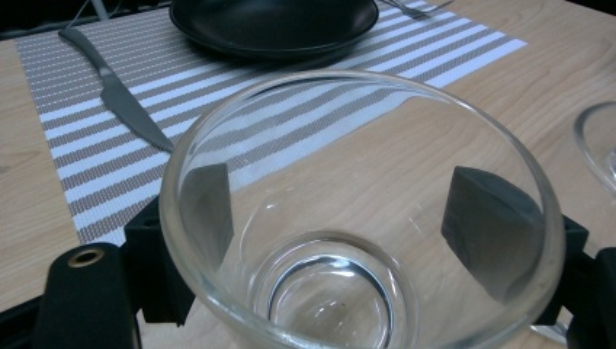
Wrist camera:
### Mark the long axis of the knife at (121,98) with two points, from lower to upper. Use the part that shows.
(164,156) and (69,27)

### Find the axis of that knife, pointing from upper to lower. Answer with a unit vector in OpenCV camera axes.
(0.64, 0.61, -0.46)

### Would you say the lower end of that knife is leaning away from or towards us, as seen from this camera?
Towards.

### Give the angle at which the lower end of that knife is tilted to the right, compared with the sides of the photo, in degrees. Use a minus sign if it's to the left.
36

